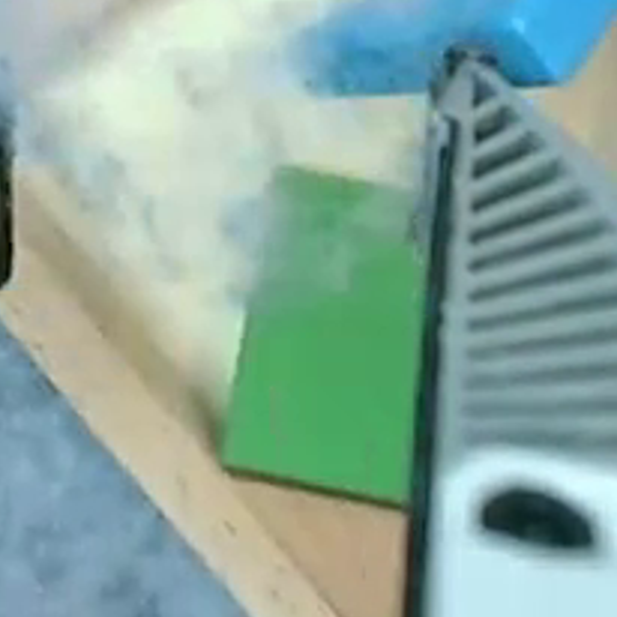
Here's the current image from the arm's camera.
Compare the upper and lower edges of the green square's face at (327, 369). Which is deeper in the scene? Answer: The lower edge
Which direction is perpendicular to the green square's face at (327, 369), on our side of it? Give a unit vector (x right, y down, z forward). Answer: (-0.08, 0.52, -0.85)
